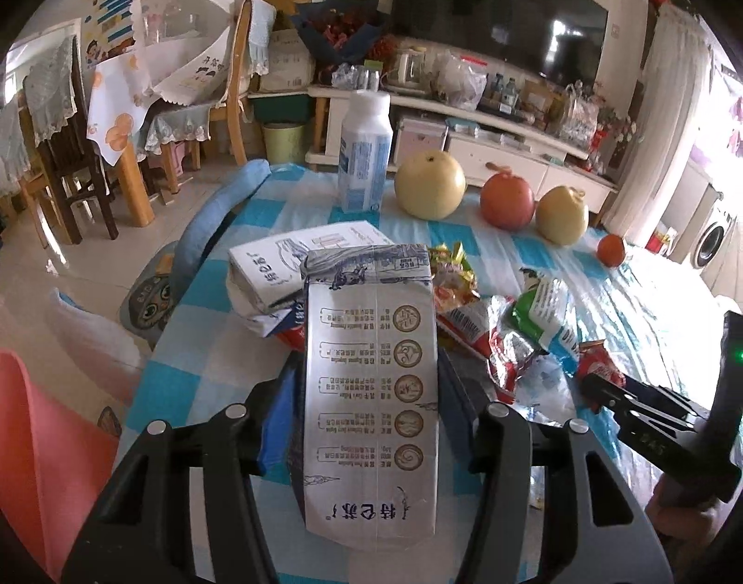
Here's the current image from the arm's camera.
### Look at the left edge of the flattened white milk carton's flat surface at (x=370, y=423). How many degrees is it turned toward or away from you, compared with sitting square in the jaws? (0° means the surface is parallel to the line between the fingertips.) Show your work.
Normal (right, down, forward): [0.04, -0.28, -0.96]
Line between the fingertips: [1.00, 0.01, 0.03]
Result: 0°

